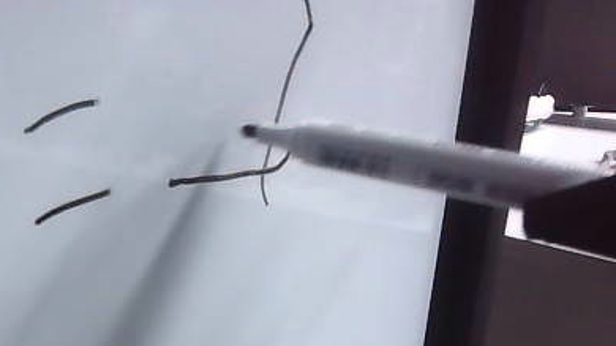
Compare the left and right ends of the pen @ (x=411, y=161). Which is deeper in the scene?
left
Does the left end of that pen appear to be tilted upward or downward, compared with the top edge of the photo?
up
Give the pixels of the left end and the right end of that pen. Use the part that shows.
(x=242, y=128) and (x=602, y=199)
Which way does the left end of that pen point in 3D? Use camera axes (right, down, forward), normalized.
x=-0.83, y=-0.22, z=0.52
